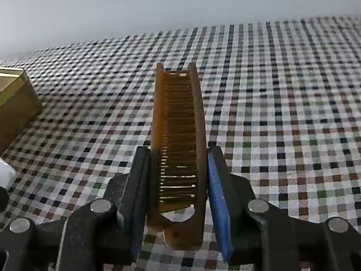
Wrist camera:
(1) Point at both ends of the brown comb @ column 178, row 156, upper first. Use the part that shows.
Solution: column 181, row 63 and column 174, row 249
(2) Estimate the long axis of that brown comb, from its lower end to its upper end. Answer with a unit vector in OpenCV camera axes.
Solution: x=0.03, y=-0.86, z=0.52
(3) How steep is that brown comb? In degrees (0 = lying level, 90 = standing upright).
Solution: 14 degrees
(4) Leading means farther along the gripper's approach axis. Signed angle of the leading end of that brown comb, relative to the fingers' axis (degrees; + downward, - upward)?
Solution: -33
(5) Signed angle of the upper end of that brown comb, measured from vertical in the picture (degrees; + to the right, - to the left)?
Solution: 2
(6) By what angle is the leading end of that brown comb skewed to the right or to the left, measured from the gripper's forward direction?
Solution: Right by 3 degrees
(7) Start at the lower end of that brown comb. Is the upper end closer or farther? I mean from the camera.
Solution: Farther
